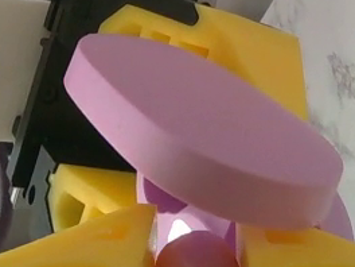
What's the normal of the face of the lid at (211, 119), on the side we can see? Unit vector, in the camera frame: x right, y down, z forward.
[0.31, -0.84, -0.45]
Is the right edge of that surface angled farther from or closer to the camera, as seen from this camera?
farther
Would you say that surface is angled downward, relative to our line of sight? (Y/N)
N
